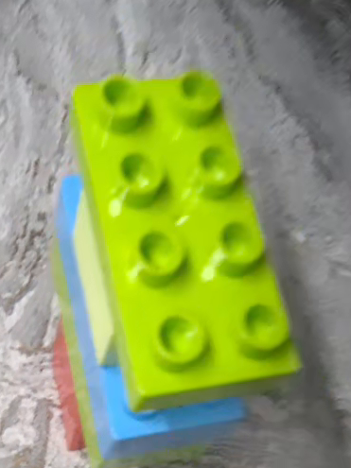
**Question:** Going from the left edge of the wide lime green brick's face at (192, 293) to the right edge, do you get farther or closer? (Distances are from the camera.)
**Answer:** Farther

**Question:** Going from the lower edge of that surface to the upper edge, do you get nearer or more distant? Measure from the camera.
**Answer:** More distant

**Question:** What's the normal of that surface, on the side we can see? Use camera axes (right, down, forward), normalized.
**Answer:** (0.18, -0.48, -0.86)

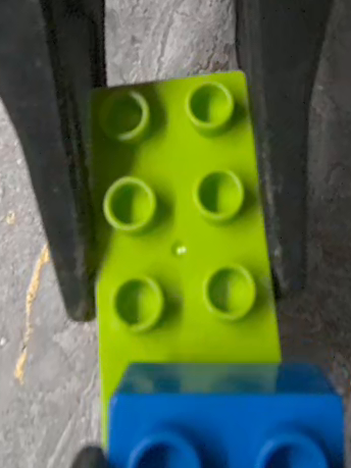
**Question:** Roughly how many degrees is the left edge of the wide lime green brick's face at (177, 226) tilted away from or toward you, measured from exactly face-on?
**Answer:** Away by 5°

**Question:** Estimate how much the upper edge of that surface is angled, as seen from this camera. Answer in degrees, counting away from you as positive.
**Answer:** 2

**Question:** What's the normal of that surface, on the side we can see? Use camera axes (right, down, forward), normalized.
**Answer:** (-0.09, -0.03, -1.00)

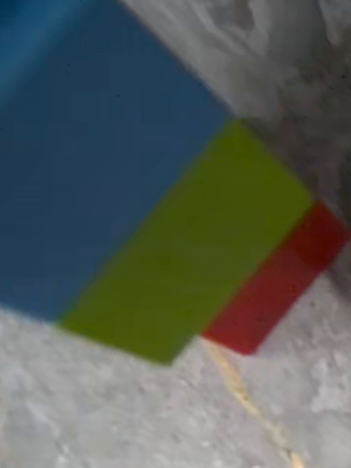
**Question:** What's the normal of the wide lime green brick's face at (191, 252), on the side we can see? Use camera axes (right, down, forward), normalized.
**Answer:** (0.55, 0.55, -0.63)

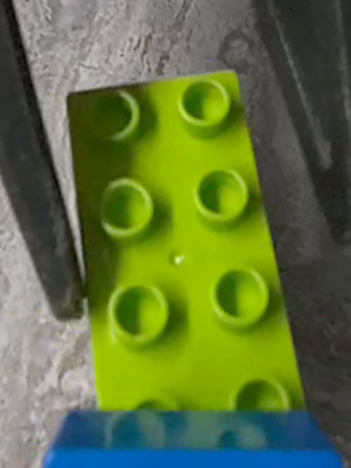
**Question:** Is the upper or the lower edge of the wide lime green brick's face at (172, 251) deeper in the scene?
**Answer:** Upper

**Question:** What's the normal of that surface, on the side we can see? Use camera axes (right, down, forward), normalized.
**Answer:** (-0.03, -0.28, -0.96)

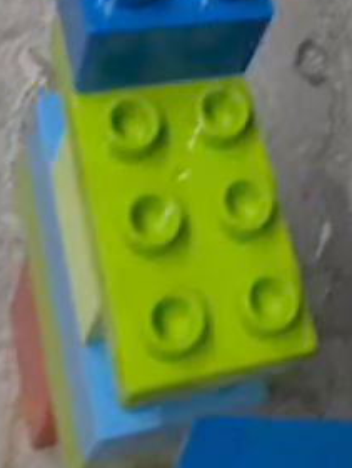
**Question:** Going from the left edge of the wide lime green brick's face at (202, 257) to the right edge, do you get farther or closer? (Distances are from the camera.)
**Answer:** Farther

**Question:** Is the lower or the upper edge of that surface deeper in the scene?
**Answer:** Upper

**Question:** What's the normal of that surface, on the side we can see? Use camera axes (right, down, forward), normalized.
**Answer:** (0.18, -0.33, -0.93)

